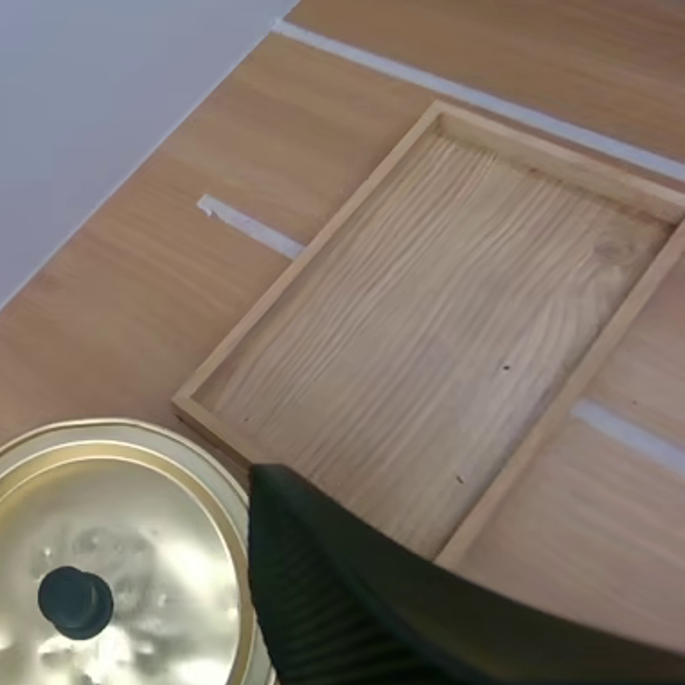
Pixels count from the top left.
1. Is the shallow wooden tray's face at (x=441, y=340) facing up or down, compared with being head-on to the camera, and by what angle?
Up by 26°
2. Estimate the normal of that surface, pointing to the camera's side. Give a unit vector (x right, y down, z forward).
[0.04, -0.43, -0.90]
